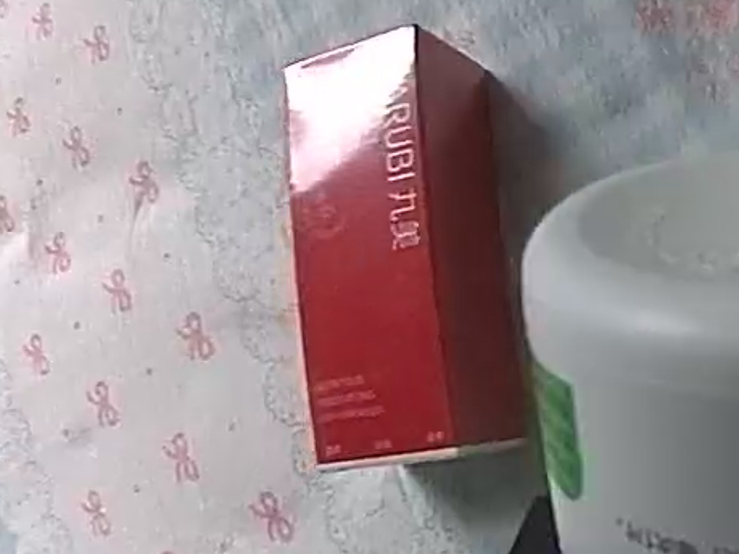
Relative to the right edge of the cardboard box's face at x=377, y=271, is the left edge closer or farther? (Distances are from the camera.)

Farther

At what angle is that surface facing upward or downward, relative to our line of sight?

7 degrees up

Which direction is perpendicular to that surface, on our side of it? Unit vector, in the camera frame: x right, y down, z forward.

[-0.53, -0.10, -0.84]

